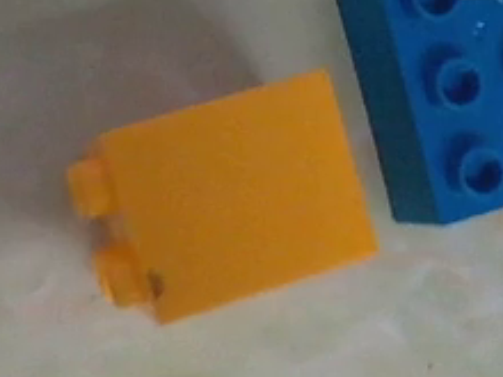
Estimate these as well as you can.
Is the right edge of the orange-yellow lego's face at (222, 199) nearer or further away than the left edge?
Further away
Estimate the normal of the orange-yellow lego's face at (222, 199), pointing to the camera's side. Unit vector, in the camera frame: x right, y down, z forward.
[0.26, -0.04, -0.96]
